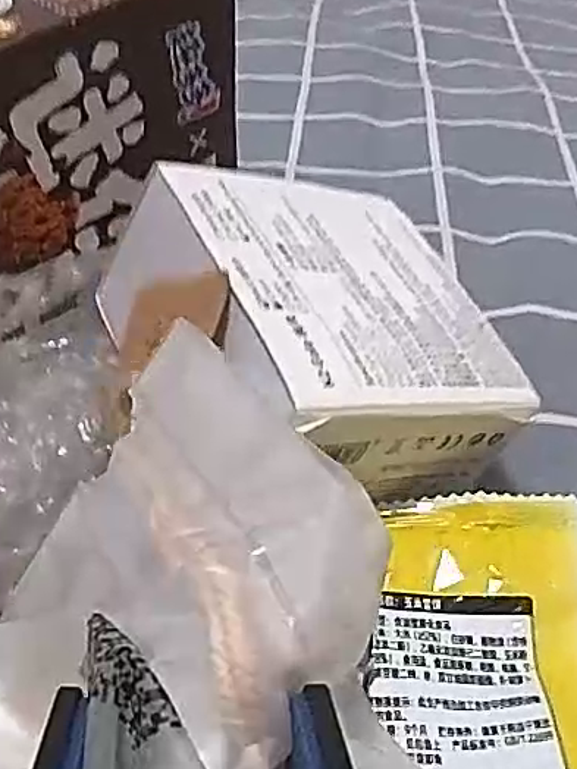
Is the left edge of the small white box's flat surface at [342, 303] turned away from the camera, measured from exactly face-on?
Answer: No.
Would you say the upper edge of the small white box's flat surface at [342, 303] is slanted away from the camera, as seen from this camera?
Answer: Yes.
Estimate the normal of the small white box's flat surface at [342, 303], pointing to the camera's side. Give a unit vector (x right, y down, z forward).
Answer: x=0.45, y=-0.66, z=-0.60
